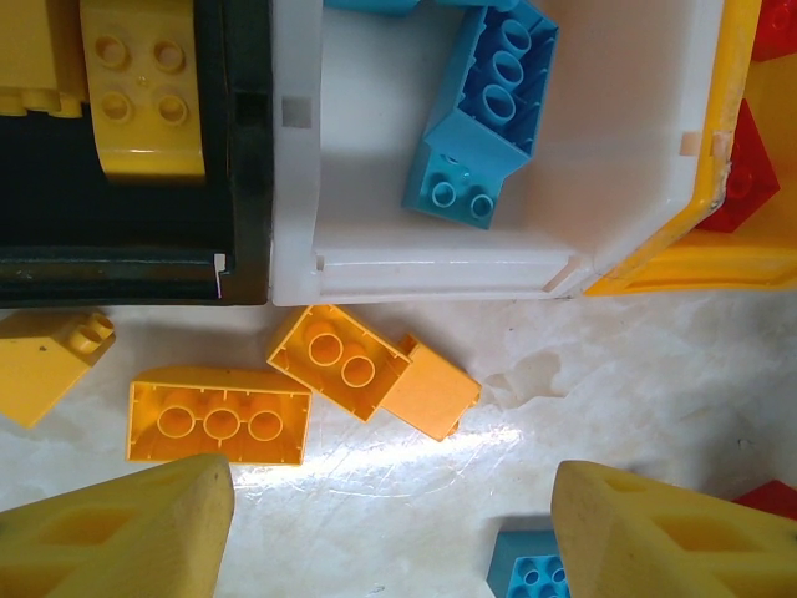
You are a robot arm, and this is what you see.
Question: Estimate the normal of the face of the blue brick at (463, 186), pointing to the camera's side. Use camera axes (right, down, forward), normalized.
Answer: x=0.24, y=0.32, z=-0.92

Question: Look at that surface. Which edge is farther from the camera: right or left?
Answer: the right edge

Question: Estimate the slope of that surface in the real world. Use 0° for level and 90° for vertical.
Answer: 5 degrees

